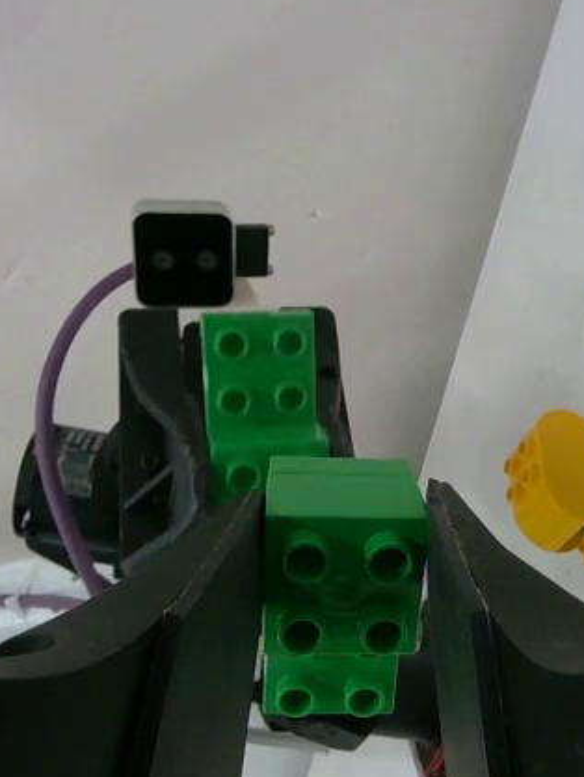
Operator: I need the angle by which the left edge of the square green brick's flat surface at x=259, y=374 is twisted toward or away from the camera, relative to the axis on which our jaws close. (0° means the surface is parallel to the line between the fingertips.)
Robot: 12° toward
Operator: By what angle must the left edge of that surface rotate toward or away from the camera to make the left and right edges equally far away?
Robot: Turn it 3° away from the camera
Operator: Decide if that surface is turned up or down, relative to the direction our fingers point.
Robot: Up
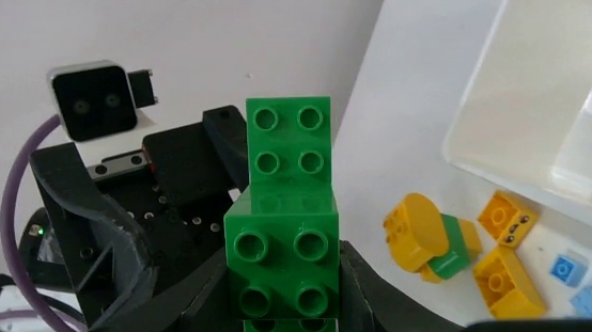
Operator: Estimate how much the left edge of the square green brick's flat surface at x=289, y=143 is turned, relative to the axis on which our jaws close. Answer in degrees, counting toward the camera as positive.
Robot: 2
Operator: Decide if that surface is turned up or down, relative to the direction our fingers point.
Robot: Up
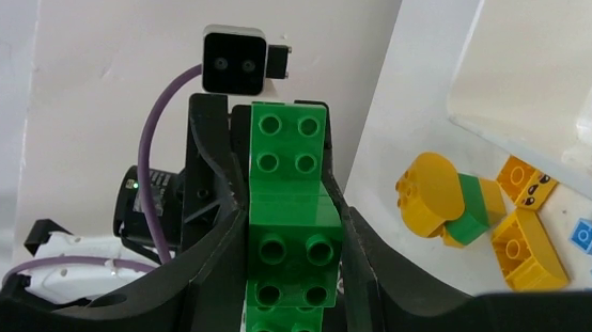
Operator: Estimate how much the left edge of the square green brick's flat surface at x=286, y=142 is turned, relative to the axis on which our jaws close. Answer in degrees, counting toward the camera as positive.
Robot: 6
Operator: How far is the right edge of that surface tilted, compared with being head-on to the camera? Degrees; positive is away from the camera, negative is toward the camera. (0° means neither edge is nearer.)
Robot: 2
